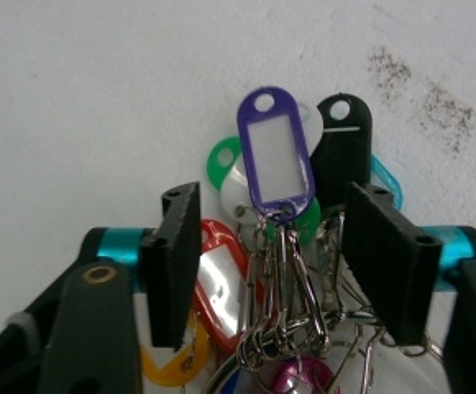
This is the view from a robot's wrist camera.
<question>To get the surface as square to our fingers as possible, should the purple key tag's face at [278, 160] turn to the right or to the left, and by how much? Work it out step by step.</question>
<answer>Normal (right, down, forward): x=-0.15, y=-0.33, z=-0.93
Fingers: x=-0.01, y=-0.31, z=0.95
Result: turn it to the right by 12 deg</answer>
